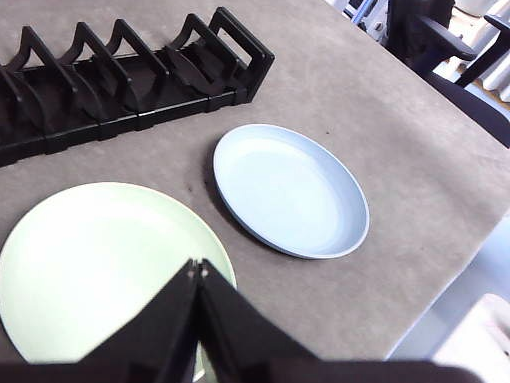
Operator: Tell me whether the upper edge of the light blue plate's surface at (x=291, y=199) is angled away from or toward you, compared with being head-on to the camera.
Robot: away from me
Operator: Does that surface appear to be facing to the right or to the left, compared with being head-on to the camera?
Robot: to the right
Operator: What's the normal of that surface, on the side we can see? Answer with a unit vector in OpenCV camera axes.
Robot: (0.42, -0.62, -0.66)
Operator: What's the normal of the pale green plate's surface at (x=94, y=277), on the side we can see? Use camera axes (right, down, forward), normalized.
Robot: (0.43, -0.57, -0.70)
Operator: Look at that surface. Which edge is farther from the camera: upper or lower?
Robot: the upper edge
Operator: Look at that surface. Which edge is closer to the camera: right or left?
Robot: the left edge
